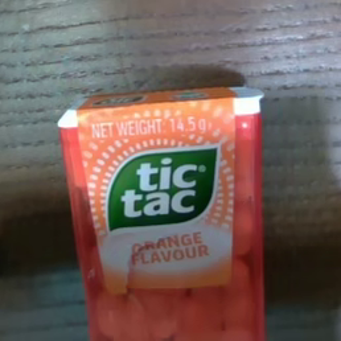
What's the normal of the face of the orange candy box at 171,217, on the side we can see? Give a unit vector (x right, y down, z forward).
(0.02, 0.31, -0.95)
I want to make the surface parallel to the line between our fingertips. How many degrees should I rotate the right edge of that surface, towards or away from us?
Turn it 5 deg towards us.
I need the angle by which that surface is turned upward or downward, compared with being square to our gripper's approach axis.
17 deg up.
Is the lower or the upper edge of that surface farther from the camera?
Lower.
